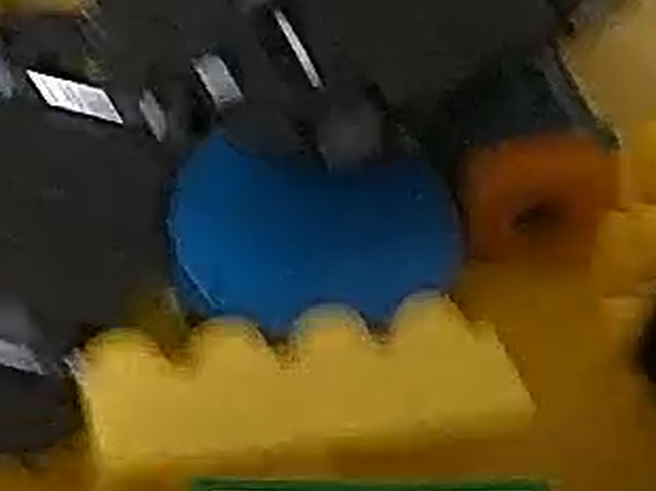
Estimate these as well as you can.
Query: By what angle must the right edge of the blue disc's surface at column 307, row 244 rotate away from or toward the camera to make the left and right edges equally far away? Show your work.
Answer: Normal (right, down, forward): x=0.12, y=-0.57, z=-0.81
Result: turn it toward the camera by 7 deg
